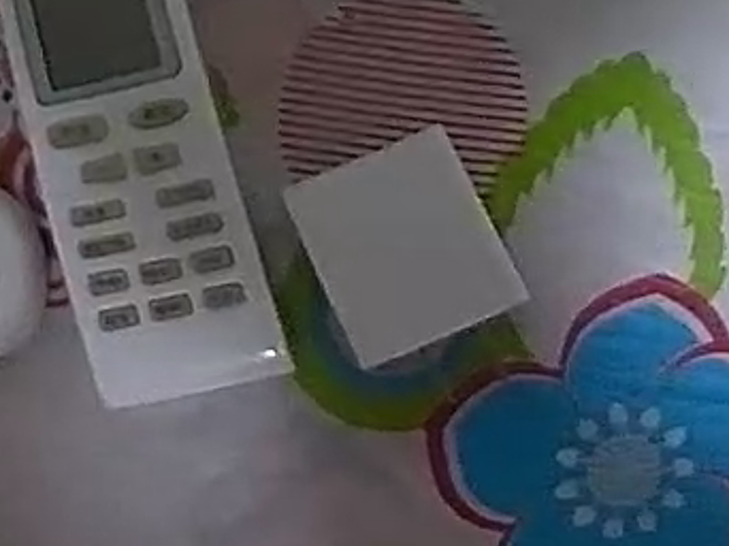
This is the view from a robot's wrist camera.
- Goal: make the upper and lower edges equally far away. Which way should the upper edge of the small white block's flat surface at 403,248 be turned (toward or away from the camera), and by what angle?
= turn it 1 degree toward the camera
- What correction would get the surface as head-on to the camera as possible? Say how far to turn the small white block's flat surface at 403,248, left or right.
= turn it 1 degree right
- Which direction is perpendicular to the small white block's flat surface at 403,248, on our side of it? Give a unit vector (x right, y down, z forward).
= [-0.05, 0.00, -1.00]
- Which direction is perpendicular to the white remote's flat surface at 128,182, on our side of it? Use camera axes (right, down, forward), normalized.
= [-0.04, 0.04, -1.00]
